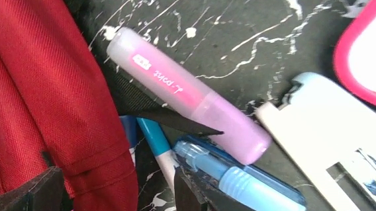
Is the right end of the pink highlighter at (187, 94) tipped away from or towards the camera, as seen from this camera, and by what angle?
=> towards by 12 deg
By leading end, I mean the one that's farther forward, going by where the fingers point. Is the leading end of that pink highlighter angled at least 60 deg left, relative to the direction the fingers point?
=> nope
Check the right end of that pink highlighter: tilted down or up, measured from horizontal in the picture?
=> down
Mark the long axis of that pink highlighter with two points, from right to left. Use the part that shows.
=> (263, 153) and (113, 38)
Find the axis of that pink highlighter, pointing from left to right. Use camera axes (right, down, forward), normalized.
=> (0.77, 0.61, -0.16)
